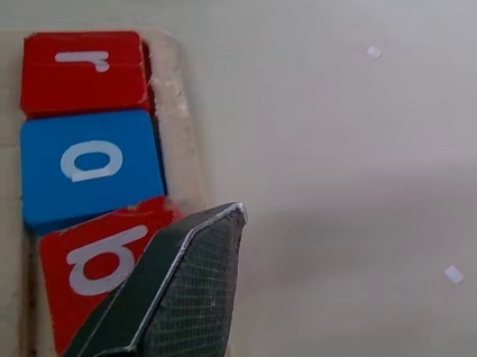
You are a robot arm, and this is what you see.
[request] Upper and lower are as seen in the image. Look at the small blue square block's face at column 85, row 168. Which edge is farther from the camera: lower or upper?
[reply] Upper
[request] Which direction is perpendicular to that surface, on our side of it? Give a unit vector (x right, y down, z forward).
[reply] x=0.02, y=-0.54, z=-0.84
